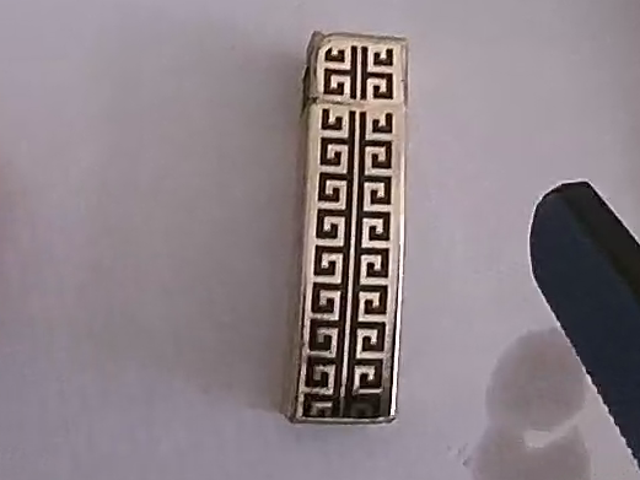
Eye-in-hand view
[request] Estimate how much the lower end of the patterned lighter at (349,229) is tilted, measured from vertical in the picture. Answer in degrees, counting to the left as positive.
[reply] 3
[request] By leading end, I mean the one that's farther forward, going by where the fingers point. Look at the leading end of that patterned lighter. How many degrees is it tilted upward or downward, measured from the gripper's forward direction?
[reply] upward by 48 deg
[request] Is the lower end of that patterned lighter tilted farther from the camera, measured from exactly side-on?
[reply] no
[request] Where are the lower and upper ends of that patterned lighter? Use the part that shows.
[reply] (337,425) and (355,32)
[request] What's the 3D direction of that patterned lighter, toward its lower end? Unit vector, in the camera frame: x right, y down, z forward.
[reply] x=-0.04, y=0.99, z=-0.12
